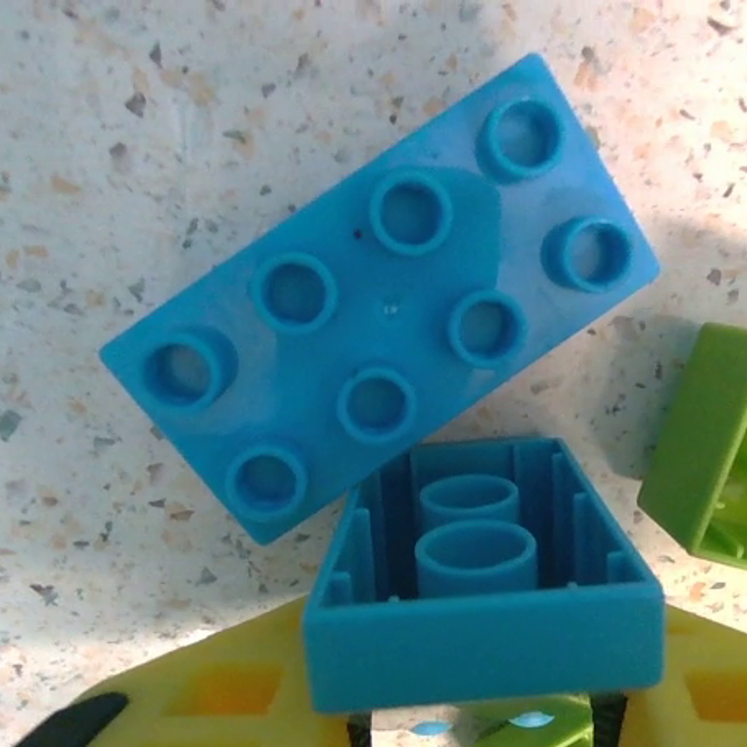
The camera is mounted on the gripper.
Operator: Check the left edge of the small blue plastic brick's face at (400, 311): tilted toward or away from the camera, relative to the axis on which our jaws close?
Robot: Toward.
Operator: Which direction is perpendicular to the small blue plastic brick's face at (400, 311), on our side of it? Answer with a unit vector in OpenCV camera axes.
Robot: (0.00, 0.16, -0.99)
